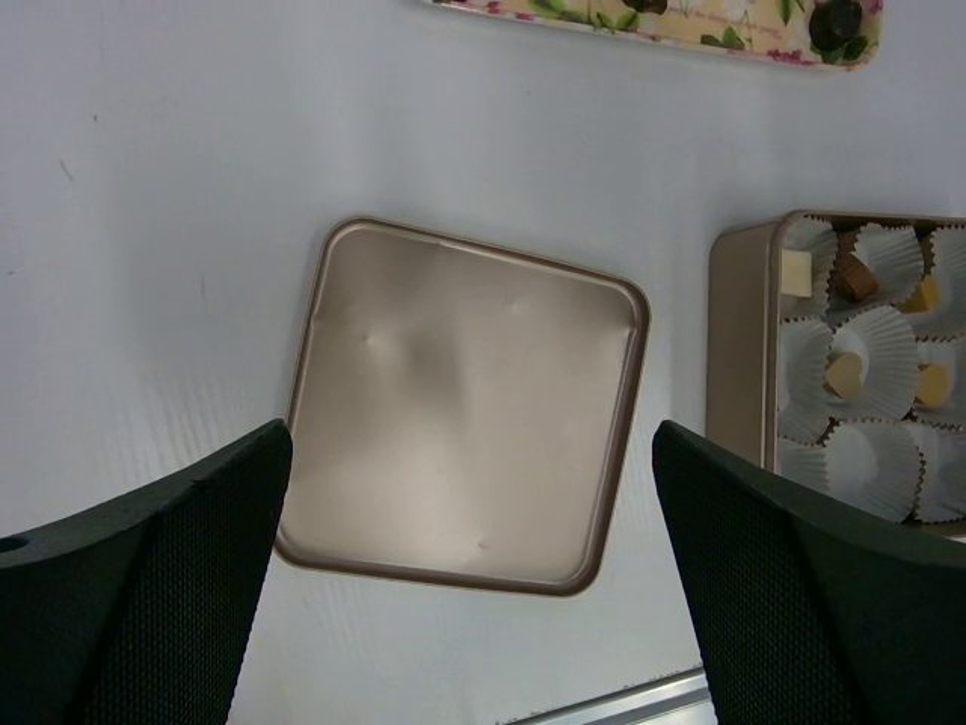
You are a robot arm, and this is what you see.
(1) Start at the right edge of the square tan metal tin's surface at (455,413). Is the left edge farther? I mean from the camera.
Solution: no
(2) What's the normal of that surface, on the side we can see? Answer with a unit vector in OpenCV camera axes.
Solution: [0.21, 0.05, -0.98]
